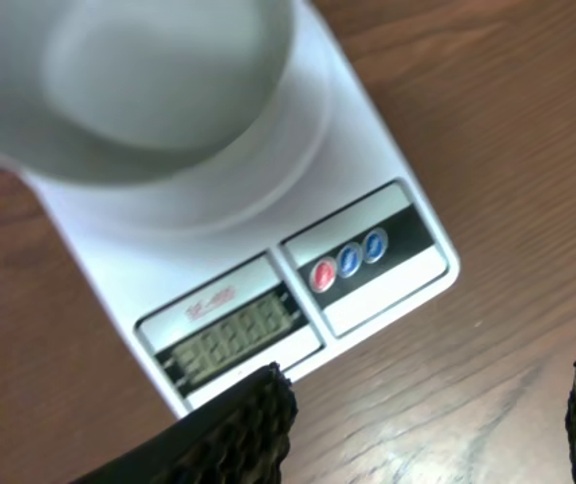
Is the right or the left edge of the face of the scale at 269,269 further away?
left
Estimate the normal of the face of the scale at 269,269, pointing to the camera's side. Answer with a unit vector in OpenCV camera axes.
[-0.12, -0.02, -0.99]
